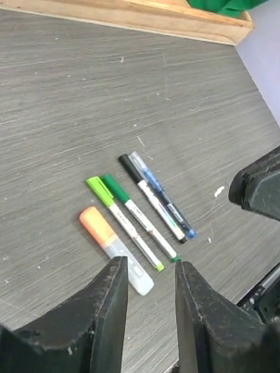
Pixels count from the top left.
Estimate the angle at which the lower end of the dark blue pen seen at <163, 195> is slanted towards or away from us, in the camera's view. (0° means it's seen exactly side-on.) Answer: away by 4 deg
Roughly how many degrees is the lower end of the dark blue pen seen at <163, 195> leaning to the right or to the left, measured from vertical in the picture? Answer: right by 36 deg
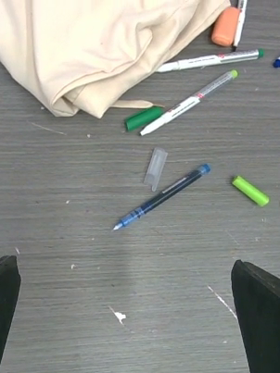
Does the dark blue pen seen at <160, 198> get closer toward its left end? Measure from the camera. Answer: yes
